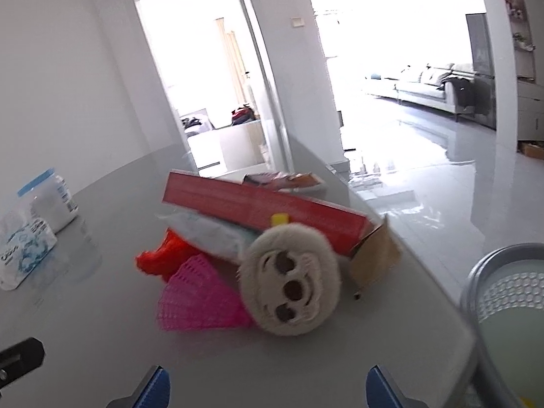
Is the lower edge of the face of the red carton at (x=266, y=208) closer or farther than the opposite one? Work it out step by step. Normal (right, down, forward): x=-0.42, y=-0.22, z=-0.88
Result: Closer.
